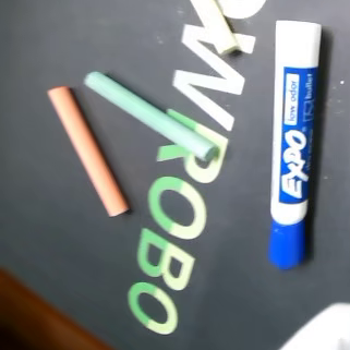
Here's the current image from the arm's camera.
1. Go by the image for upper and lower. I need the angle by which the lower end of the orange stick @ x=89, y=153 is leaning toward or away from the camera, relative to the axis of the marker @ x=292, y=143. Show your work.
Ends: lower x=120, y=214; upper x=57, y=87
Axis, upper to lower (right, down, forward): x=0.41, y=0.91, z=0.07
Other ends: lower x=286, y=268; upper x=298, y=21
Other axis, upper to lower: x=0.07, y=0.91, z=0.42
Result: Toward by 23 deg
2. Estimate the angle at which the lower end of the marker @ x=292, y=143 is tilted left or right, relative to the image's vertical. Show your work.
Ends: lower x=286, y=268; upper x=298, y=21
Result: Left by 3 deg
